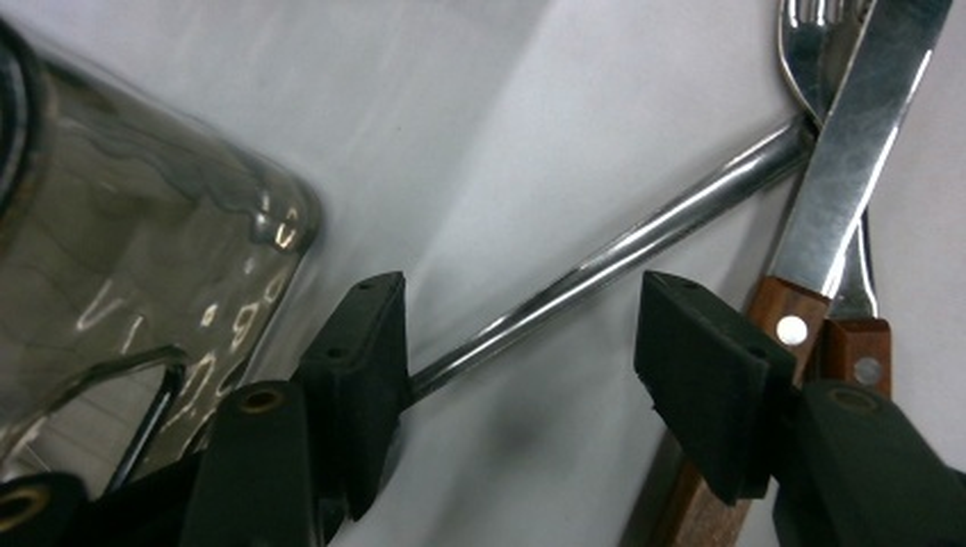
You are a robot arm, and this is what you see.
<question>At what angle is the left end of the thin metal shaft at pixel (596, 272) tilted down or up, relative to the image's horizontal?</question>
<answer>Down by 33°</answer>
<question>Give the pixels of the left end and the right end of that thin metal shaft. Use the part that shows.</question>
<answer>(411, 392) and (813, 130)</answer>
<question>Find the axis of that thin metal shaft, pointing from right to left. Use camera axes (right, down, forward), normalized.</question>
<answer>(-0.84, 0.55, 0.02)</answer>
